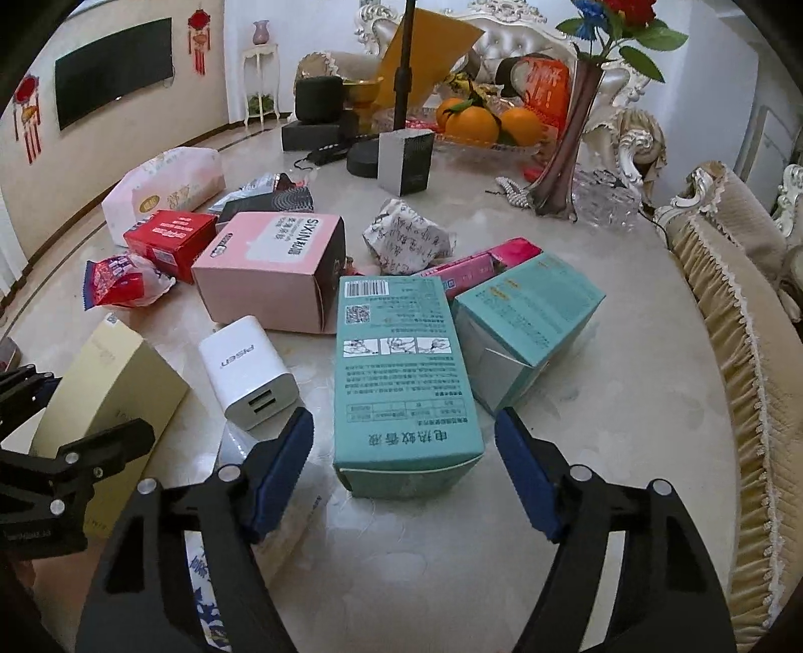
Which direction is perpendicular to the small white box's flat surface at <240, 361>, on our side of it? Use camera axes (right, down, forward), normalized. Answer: (0.07, -0.63, -0.77)
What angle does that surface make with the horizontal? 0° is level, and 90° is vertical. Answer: 2 degrees
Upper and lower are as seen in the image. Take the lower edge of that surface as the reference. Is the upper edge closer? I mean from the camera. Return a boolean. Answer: false
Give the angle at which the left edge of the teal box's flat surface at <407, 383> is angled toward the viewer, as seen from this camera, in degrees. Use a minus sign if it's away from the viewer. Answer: 5
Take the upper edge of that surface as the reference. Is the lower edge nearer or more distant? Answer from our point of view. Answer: nearer
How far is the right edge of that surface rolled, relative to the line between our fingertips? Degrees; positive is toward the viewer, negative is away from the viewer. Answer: -4
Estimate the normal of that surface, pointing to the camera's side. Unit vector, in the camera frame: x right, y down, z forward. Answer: (0.06, -0.65, -0.75)
